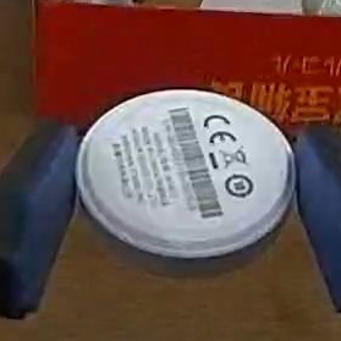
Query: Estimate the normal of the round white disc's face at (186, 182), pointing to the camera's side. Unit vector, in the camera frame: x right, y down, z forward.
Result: (-0.02, -0.62, -0.78)
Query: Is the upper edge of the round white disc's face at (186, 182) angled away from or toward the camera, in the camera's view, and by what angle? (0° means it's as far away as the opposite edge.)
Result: 38 degrees away
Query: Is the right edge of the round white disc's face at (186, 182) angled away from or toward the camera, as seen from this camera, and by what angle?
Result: 1 degree toward
